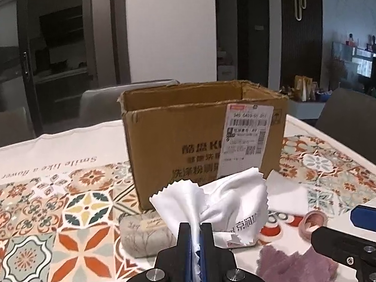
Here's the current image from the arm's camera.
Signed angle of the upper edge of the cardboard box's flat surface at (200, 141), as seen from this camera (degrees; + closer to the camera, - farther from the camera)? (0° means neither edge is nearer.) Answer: 25
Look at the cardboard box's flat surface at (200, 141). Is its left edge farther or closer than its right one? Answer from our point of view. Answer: closer
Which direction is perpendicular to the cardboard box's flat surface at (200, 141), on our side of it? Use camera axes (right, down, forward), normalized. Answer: [0.26, 0.39, -0.88]
